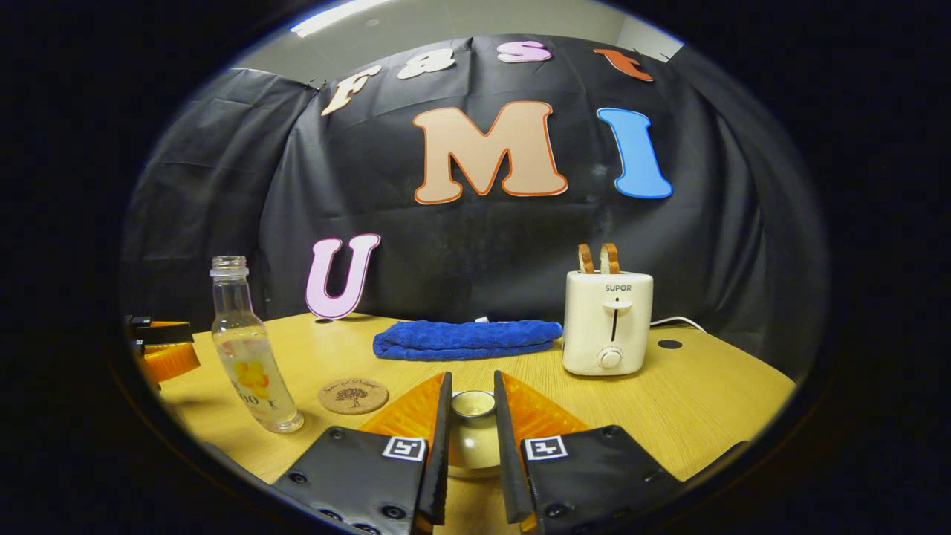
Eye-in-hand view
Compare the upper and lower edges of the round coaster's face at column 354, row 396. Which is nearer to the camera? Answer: lower
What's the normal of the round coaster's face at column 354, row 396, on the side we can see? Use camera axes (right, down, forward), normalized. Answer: (-0.04, -1.00, -0.01)
